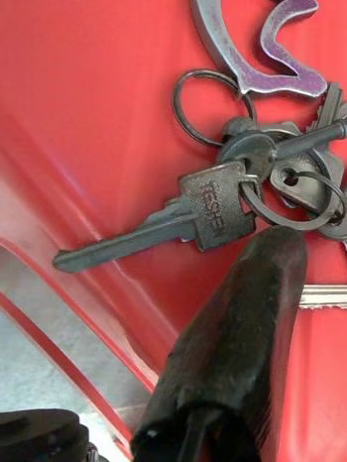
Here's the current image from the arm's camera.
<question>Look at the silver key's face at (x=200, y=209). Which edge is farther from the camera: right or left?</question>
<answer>Right.</answer>
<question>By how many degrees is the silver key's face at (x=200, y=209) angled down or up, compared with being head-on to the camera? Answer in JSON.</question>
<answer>{"direction": "up", "degrees": 4}</answer>
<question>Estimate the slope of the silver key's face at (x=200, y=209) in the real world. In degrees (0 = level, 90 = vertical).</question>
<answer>15 degrees.</answer>
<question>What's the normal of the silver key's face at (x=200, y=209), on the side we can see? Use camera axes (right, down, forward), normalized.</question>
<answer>x=0.09, y=-0.02, z=-1.00</answer>
